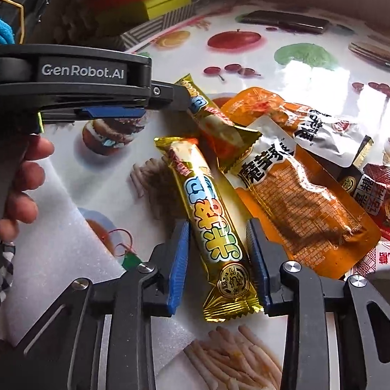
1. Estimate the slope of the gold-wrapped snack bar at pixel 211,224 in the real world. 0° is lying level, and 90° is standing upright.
4 deg
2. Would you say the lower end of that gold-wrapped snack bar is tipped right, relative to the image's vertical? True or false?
True
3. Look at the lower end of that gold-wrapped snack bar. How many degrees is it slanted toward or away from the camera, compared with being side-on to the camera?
25 deg toward
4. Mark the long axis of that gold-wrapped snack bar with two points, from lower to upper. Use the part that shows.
247,315 and 177,131
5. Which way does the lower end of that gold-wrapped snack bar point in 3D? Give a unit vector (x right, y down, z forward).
[0.29, 0.83, -0.48]
